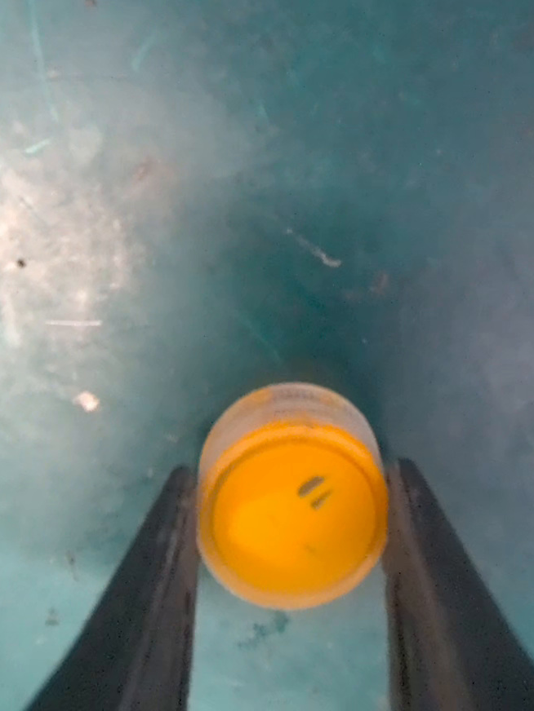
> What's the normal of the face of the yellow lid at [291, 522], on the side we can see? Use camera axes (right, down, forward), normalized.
(-0.01, 0.41, -0.91)
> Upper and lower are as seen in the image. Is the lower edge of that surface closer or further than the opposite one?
further
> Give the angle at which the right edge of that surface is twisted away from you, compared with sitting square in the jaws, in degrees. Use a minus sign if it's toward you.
1
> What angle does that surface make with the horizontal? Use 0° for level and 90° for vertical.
4 degrees
